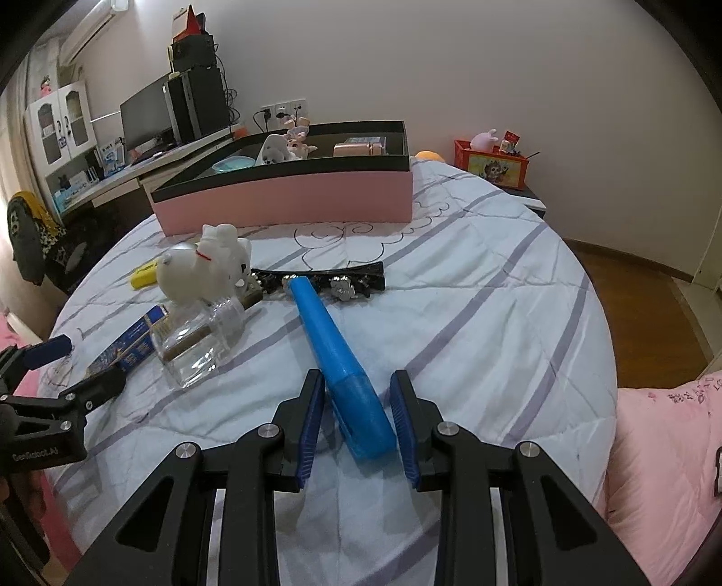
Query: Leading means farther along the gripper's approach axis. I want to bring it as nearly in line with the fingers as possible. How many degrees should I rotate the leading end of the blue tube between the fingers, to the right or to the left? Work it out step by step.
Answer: Ends: upper (297, 276); lower (383, 456)
Axis, lower to upper (right, down, forward): [-0.41, -0.60, 0.68]
Fingers: [-0.02, -0.20, 0.98]
Result: Turn it to the right by 26 deg.
